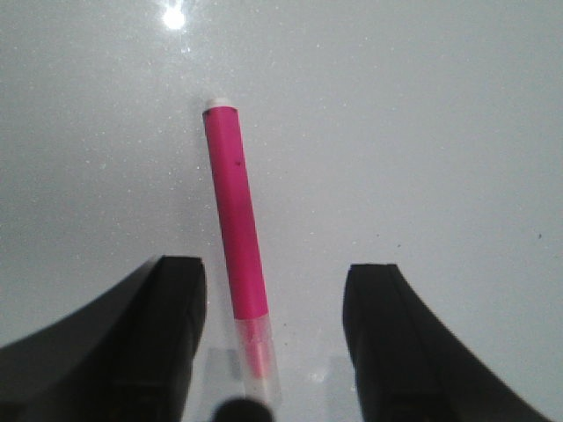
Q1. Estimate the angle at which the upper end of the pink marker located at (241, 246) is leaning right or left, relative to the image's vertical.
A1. Left by 9°.

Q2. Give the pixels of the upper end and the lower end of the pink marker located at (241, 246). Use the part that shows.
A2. (217, 99) and (266, 406)

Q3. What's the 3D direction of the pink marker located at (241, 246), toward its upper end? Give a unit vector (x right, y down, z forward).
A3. x=-0.16, y=-0.99, z=-0.02

